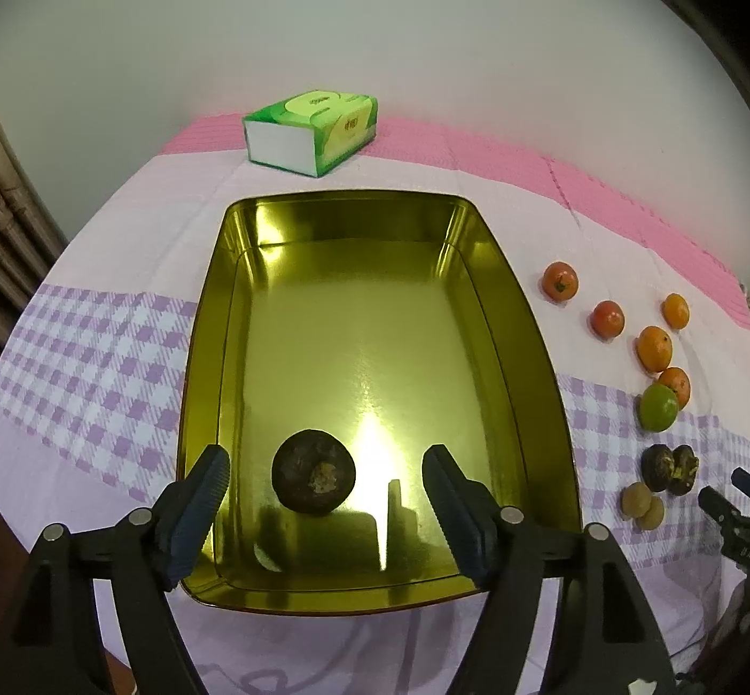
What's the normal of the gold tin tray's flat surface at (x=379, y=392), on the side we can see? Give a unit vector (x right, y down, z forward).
[0.11, -0.50, -0.86]

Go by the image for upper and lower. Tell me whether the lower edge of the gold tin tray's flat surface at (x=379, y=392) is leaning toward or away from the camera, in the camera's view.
Toward.

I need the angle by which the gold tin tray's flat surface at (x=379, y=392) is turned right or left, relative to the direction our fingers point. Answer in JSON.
{"direction": "left", "degrees": 3}

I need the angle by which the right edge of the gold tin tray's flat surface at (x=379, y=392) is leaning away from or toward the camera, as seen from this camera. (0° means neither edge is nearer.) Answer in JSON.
{"direction": "away", "degrees": 8}

